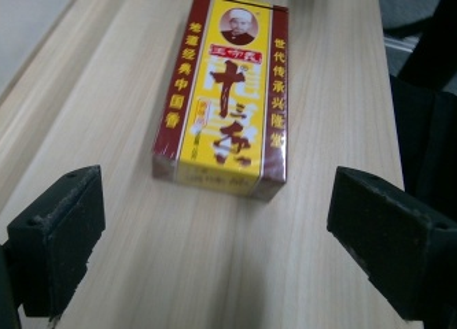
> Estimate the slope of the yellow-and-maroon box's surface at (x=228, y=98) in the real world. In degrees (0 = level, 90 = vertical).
1 degree
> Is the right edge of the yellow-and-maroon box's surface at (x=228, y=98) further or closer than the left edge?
further
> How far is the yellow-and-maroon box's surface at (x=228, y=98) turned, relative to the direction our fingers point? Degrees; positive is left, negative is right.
-7
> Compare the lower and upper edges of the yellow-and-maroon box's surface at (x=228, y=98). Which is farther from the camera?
the upper edge
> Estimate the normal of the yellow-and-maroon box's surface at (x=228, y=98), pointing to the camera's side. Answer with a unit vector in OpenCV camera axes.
[0.20, -0.45, -0.87]
